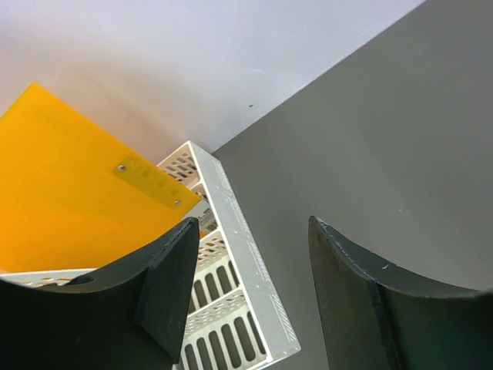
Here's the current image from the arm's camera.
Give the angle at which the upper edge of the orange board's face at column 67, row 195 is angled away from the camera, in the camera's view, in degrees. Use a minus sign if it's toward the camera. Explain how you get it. Normal (right, down, forward): x=0.27, y=0.59, z=-0.76
Result: -39
